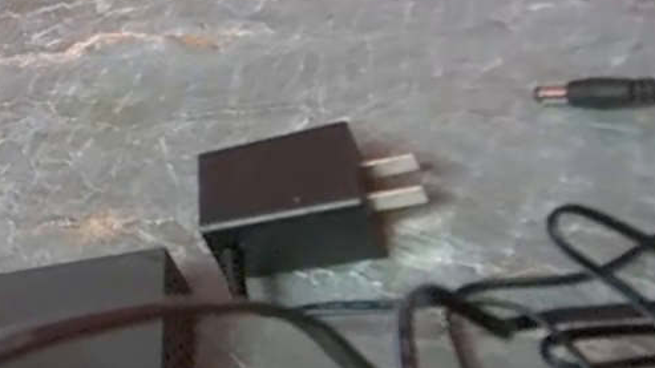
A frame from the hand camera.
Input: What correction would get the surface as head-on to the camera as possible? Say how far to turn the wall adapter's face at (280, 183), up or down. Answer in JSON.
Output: {"turn": "down", "degrees": 44}
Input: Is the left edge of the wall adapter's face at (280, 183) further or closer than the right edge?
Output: Further
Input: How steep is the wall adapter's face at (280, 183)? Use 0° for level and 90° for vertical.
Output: 2 deg
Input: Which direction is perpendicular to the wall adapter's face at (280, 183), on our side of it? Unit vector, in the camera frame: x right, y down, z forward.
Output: x=-0.26, y=-0.67, z=-0.70
